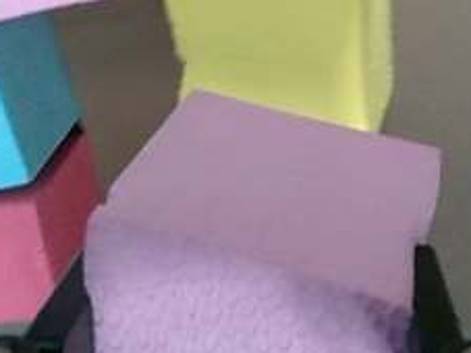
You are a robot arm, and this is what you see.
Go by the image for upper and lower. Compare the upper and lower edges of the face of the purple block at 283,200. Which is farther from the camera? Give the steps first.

Normal (right, down, forward): x=0.20, y=-0.84, z=-0.51
Result: the upper edge

